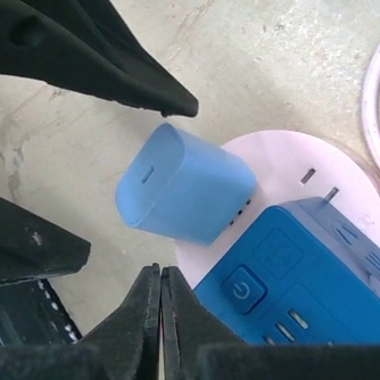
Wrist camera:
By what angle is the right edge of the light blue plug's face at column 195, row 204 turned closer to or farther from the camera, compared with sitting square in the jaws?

Farther by 29 deg.

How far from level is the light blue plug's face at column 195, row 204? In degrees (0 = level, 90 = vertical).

72 deg.

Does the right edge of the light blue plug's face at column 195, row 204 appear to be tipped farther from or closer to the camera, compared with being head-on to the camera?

Farther.

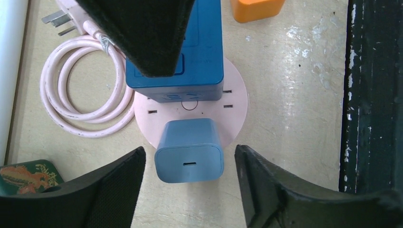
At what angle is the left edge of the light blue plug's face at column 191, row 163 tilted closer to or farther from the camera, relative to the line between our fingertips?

0 deg.

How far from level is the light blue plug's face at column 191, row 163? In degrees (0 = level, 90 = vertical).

13 deg.

